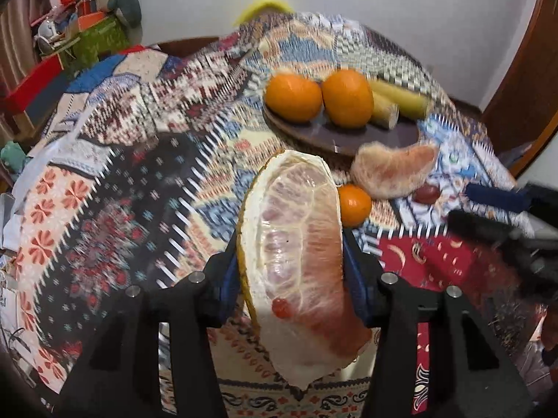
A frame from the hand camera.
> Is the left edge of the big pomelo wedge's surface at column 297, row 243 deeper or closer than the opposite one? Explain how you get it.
Normal (right, down, forward): [0.28, -0.35, -0.89]
Result: closer
